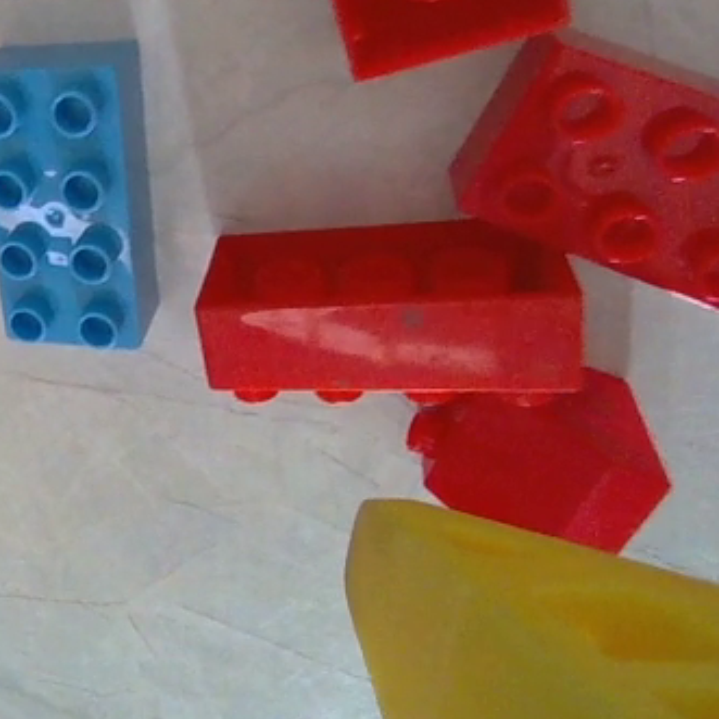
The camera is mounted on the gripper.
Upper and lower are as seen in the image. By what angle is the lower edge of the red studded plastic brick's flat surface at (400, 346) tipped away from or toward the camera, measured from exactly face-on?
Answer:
away from the camera by 33 degrees
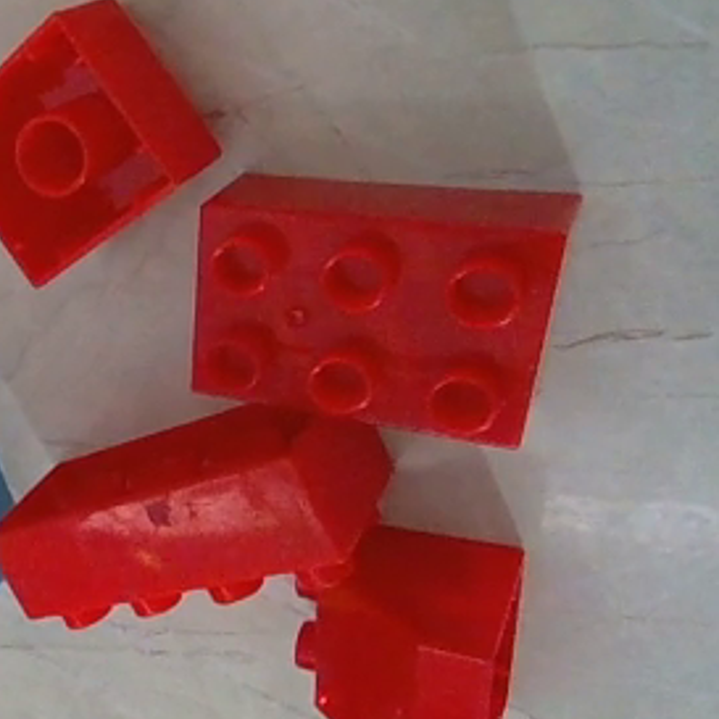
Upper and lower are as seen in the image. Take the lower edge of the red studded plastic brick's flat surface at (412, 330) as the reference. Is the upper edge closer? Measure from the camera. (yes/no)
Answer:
yes
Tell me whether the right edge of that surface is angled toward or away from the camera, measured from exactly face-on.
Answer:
toward the camera
